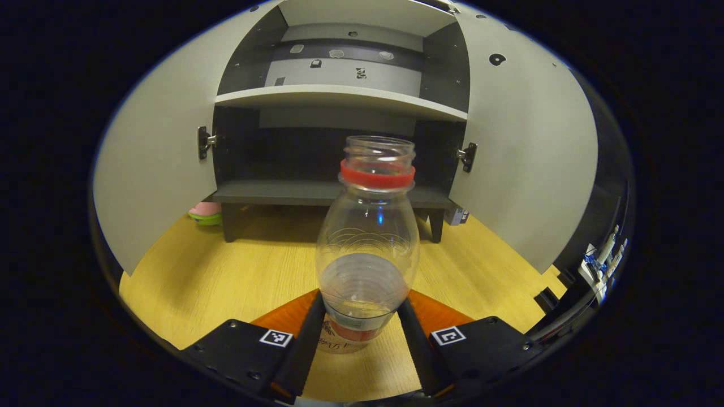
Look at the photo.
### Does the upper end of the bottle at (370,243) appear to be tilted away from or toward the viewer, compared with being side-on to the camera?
toward

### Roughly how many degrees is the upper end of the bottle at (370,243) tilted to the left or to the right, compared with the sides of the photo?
right by 7°

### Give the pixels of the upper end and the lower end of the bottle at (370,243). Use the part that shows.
(381,136) and (354,348)

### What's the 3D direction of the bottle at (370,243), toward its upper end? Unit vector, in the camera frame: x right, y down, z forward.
[0.08, -0.98, -0.18]

